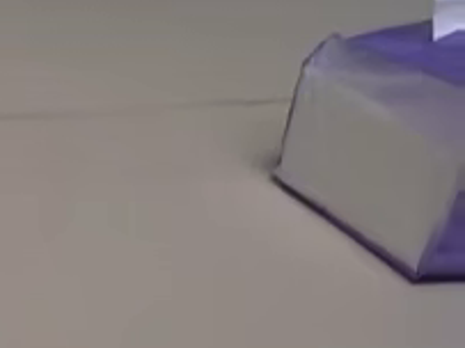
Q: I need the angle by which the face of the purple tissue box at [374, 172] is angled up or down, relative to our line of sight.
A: Up by 5°
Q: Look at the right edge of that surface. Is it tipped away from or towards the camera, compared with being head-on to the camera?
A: Towards the camera
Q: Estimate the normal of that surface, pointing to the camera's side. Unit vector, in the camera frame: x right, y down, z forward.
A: x=-0.88, y=-0.04, z=-0.48
